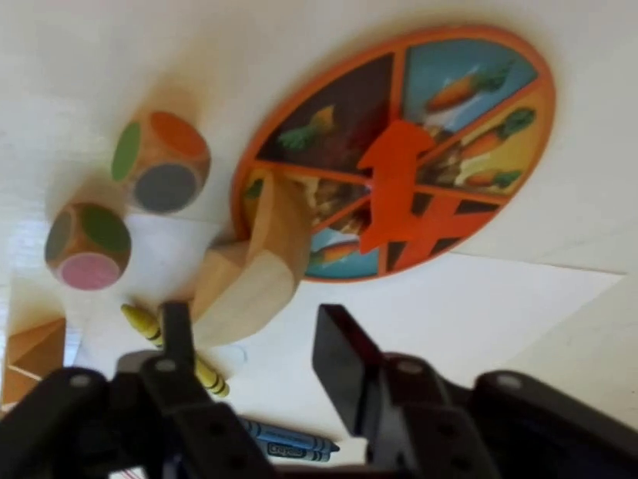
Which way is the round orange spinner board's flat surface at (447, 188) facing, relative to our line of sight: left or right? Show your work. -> Normal (right, down, forward): (0.34, 0.68, -0.65)
Result: right
